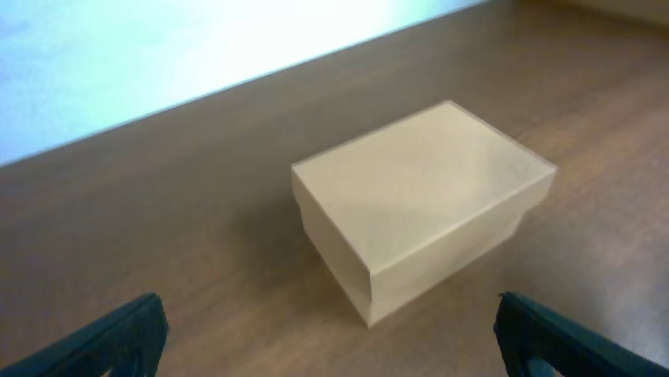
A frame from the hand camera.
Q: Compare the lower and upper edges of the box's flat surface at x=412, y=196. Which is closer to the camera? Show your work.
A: Normal (right, down, forward): [-0.05, -0.69, -0.72]
Result: lower
